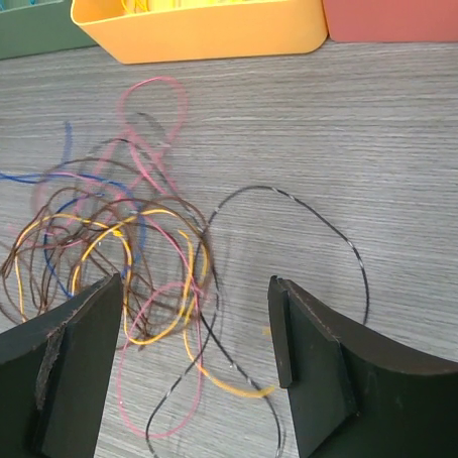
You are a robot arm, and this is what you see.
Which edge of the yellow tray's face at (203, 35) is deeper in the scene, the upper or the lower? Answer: Lower
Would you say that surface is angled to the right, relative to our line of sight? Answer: No
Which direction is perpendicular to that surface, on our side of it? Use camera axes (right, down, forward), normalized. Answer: x=-0.16, y=0.98, z=-0.10
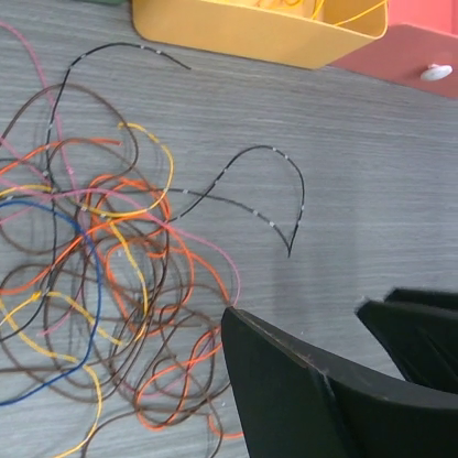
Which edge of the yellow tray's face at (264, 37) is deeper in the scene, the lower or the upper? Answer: Lower
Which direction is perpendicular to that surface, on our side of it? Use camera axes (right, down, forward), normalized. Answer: x=0.03, y=1.00, z=-0.06
